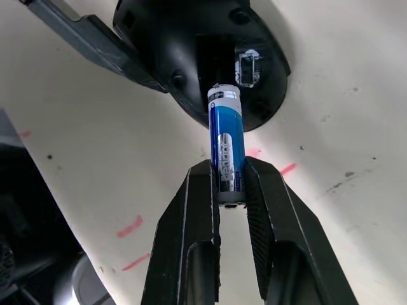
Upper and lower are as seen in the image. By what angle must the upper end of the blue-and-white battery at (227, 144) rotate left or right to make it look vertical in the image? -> turn it 4 deg right
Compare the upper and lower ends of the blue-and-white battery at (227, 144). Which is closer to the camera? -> lower
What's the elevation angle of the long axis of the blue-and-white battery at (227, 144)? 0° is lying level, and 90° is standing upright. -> 25 deg
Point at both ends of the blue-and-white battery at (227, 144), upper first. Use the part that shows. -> (222, 84) and (231, 203)
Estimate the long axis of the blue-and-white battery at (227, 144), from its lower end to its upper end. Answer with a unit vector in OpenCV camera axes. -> x=-0.03, y=-0.92, z=0.40
